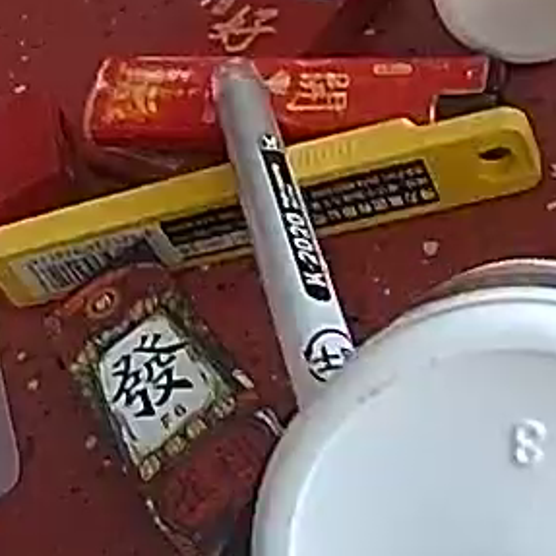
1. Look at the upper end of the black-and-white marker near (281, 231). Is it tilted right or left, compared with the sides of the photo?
left
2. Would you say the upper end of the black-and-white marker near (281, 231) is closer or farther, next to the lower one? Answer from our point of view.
farther
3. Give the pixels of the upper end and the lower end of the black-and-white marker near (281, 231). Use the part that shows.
(231, 59) and (335, 402)
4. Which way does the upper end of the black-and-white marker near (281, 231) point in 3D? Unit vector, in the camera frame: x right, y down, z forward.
[-0.22, -0.75, 0.63]
